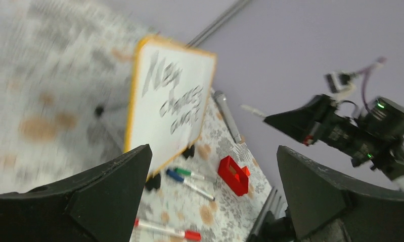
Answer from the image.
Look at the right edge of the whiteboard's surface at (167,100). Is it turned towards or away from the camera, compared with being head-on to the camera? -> Away from the camera
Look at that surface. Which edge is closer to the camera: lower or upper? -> The upper edge
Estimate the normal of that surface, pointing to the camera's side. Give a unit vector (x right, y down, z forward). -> x=0.92, y=0.27, z=-0.28
